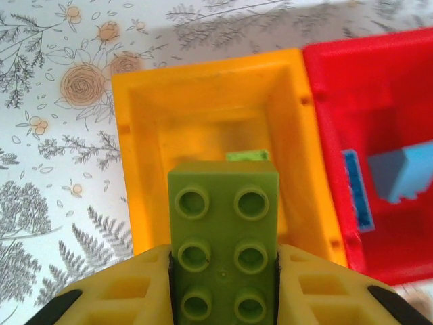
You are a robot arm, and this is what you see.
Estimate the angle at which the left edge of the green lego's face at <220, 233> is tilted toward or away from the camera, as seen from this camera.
Away by 2 deg
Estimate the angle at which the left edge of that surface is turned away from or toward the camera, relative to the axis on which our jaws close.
Away by 2 deg
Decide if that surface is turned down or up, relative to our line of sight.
Down
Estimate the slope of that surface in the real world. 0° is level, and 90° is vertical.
14 deg
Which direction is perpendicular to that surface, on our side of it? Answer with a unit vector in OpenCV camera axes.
(-0.05, 0.13, -0.99)
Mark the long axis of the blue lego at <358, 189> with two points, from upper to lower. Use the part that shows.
<348, 149> and <367, 230>
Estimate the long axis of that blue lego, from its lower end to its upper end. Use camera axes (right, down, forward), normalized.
(-0.19, -0.98, 0.09)
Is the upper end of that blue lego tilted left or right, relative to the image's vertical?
Left
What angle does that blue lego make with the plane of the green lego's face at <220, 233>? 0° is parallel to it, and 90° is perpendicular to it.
12 deg
